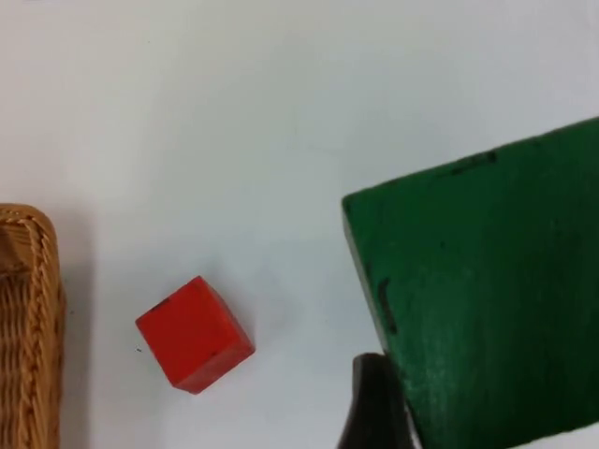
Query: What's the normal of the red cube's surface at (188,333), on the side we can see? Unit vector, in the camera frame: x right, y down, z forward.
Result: x=-0.12, y=-0.35, z=-0.93
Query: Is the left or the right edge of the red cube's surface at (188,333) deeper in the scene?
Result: left
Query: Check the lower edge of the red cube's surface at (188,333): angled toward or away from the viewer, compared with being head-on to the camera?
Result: toward
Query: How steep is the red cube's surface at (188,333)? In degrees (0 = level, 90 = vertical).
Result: 1 degree
